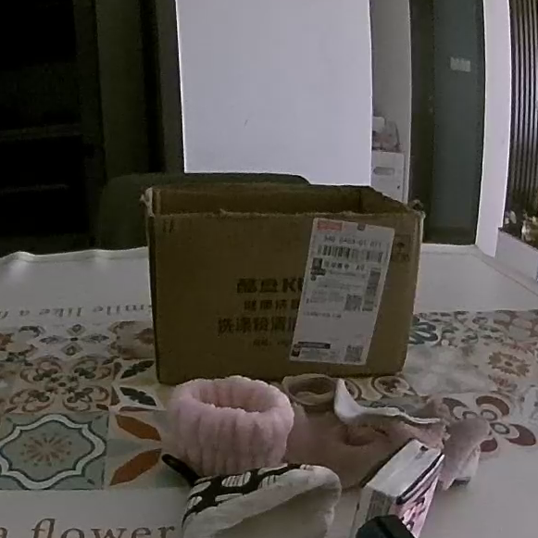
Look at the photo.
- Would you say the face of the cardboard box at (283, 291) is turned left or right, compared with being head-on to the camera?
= Right
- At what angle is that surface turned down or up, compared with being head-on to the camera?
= 21 degrees down
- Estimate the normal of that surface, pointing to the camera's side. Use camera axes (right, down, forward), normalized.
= [0.20, 0.32, -0.93]
